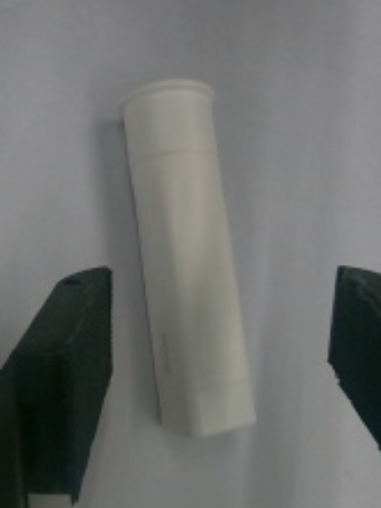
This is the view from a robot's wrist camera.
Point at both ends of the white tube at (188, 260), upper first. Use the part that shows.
(164, 80) and (210, 436)

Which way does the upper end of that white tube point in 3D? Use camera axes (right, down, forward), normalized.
(-0.13, -0.99, 0.08)

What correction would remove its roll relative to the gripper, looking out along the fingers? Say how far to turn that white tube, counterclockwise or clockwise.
turn it 8° clockwise

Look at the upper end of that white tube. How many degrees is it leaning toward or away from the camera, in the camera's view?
5° away from the camera

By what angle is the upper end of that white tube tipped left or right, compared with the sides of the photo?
7° left

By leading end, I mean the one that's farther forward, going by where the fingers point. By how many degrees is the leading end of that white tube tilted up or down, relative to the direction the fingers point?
70° up

